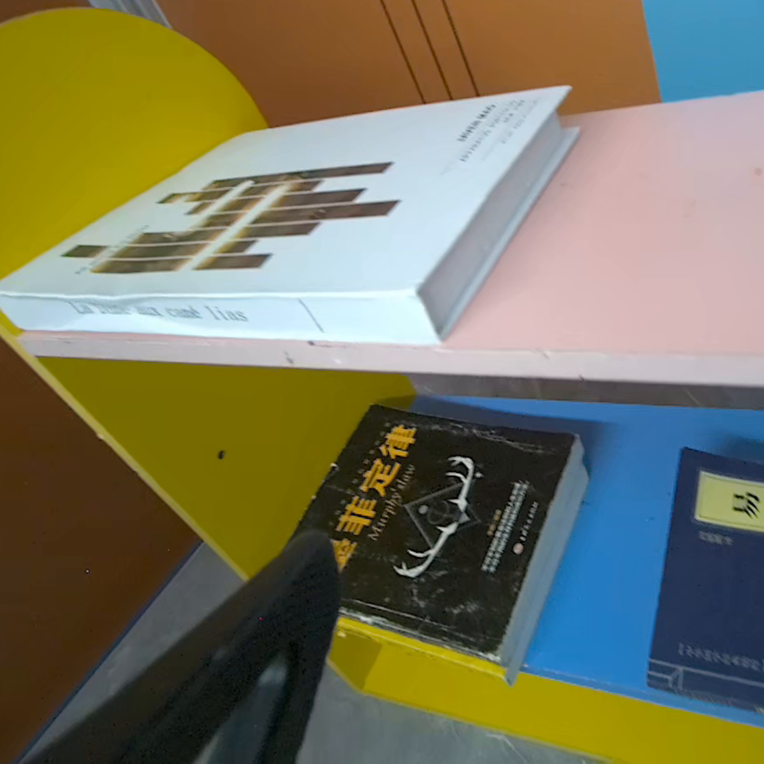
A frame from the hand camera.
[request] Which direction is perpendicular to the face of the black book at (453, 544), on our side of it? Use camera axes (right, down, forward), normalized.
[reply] [-0.49, -0.64, -0.59]
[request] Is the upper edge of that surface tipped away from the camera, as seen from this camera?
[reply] yes
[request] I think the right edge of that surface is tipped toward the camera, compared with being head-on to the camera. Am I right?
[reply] yes
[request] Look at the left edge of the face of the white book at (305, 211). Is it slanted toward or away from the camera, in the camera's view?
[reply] away
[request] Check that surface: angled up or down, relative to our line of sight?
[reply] up
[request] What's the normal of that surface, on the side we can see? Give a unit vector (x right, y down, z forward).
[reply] [-0.45, -0.68, -0.58]
